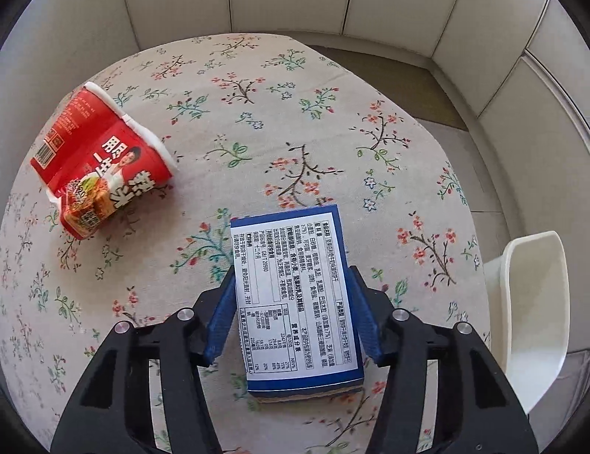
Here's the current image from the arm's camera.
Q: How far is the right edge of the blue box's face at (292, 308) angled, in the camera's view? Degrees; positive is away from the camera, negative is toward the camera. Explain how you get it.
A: Normal (right, down, forward): x=-0.06, y=-0.33, z=-0.94
Result: -4
